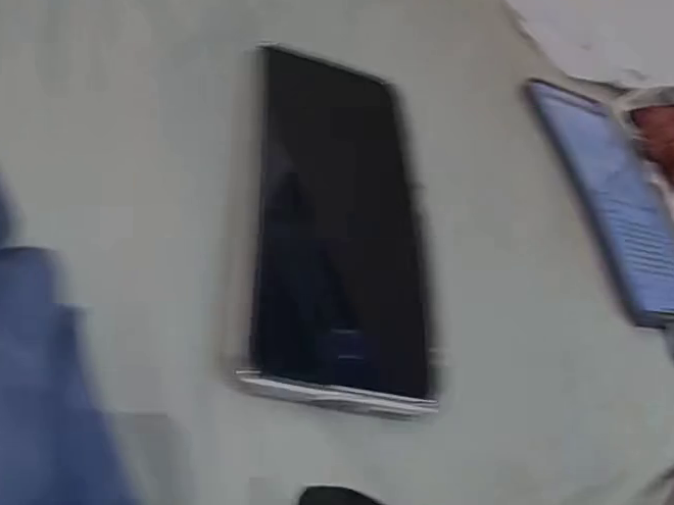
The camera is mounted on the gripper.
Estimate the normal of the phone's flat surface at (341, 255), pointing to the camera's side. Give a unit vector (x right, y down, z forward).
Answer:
(0.45, -0.53, -0.72)
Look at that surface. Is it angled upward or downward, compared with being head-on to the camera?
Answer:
Up.
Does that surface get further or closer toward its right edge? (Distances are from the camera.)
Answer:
Further.
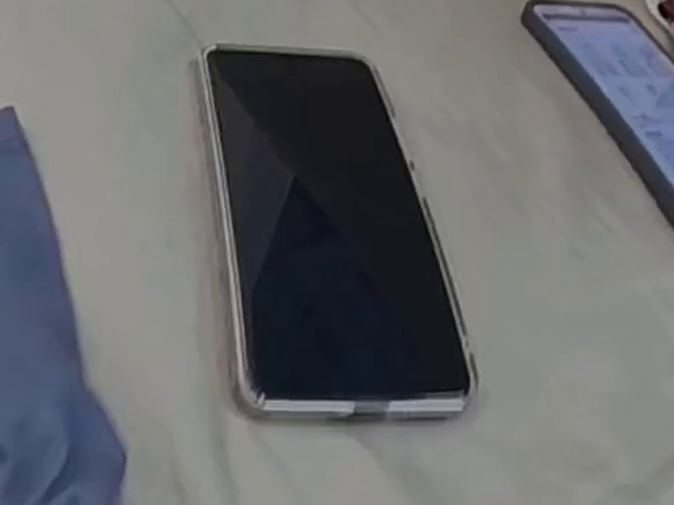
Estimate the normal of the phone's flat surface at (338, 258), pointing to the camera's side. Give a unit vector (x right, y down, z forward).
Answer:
(0.26, -0.63, -0.73)
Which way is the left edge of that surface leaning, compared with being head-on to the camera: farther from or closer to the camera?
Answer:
Closer.
